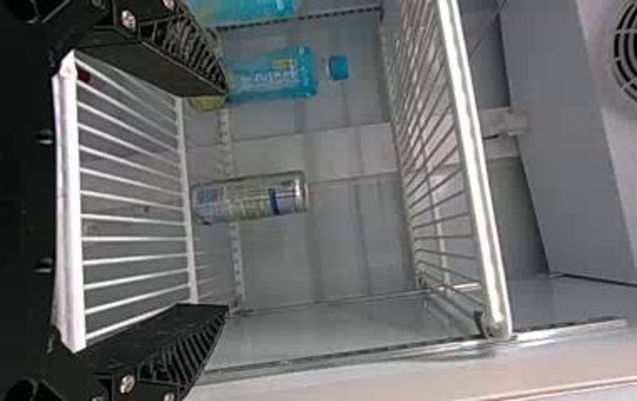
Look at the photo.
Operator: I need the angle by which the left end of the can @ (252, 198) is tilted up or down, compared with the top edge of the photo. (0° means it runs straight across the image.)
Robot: Down by 8°
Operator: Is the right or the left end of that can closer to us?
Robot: Right
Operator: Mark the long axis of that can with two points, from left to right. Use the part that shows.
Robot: (192, 206) and (307, 190)
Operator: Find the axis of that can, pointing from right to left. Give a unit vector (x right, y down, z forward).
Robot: x=-0.99, y=0.14, z=0.08
